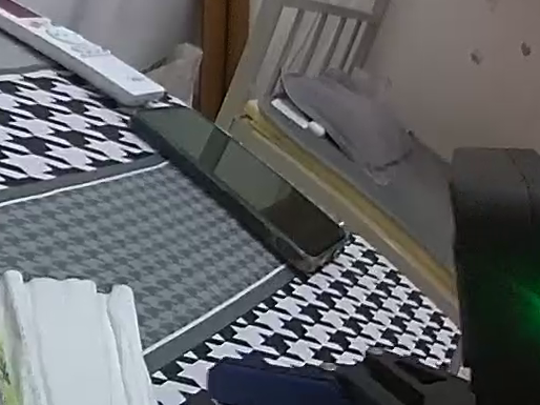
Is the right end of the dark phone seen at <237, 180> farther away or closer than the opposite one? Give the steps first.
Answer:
Ends: right <330, 262>; left <139, 103>
Axis, left to right (right, down, forward): x=0.76, y=0.59, z=-0.29
Result: Closer
